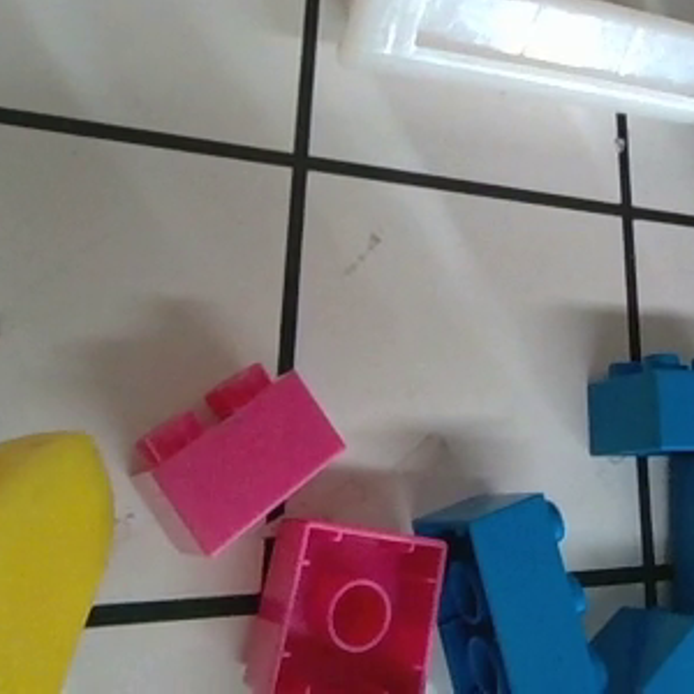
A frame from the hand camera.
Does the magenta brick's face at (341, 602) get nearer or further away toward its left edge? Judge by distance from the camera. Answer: nearer
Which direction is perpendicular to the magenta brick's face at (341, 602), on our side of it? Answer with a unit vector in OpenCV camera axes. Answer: x=0.33, y=-0.17, z=-0.93
